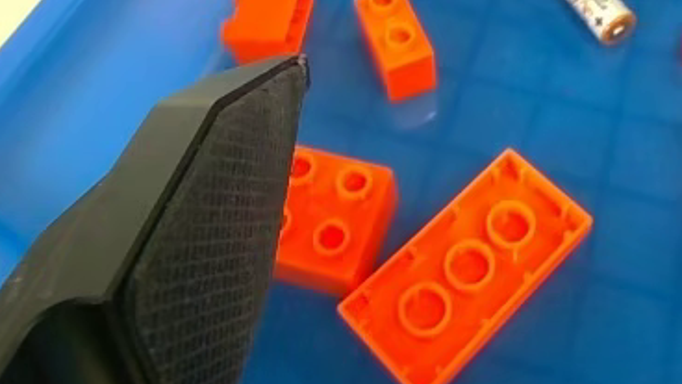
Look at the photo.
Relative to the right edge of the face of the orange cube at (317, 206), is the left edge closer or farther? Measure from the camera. Farther.
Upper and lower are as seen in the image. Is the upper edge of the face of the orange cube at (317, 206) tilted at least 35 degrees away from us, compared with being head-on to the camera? No.
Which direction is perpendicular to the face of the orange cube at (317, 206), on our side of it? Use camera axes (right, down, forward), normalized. (-0.22, -0.31, -0.93)
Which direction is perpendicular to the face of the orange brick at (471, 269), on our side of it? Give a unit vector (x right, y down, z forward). (-0.11, -0.41, -0.91)
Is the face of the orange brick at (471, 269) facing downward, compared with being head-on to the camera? No.
